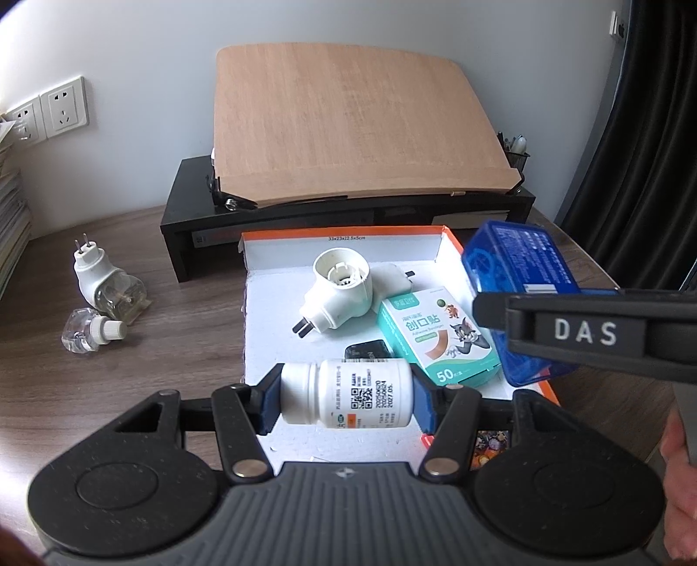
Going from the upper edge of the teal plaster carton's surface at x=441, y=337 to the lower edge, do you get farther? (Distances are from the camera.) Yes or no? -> No
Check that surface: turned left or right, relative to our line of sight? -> Right
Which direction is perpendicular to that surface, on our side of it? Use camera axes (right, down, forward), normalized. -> x=0.08, y=-0.74, z=-0.67
